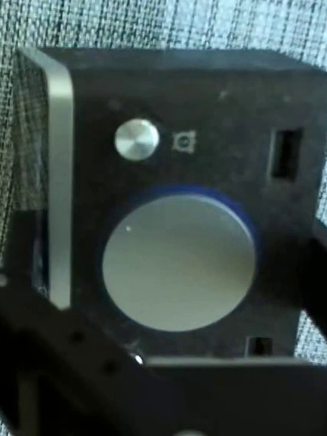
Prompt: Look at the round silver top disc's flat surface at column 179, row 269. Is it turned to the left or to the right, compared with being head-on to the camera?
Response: Right

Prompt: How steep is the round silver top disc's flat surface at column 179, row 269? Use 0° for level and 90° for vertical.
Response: 1 deg

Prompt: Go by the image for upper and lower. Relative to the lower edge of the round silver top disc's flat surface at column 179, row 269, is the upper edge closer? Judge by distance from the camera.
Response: Yes

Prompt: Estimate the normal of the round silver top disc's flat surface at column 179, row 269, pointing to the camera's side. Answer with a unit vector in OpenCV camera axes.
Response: x=0.21, y=0.37, z=-0.91

